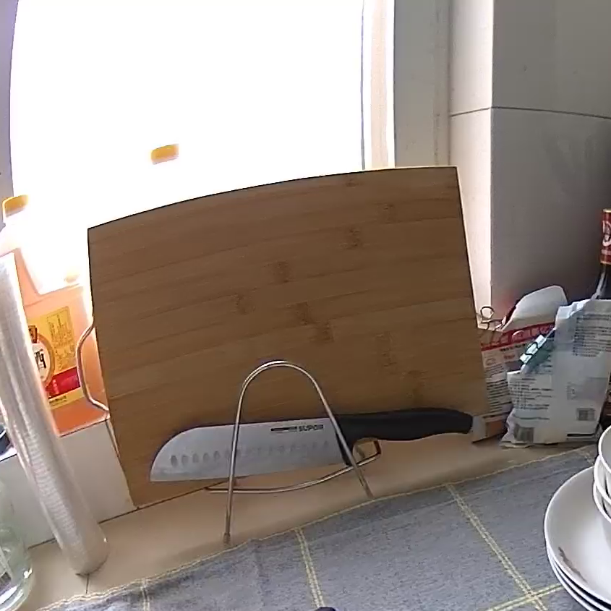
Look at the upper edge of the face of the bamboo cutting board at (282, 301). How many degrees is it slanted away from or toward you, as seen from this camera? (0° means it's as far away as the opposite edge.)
7 degrees away

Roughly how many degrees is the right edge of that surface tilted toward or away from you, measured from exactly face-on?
3 degrees away

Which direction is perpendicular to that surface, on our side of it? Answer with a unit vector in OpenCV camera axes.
(0.10, -0.12, -0.99)

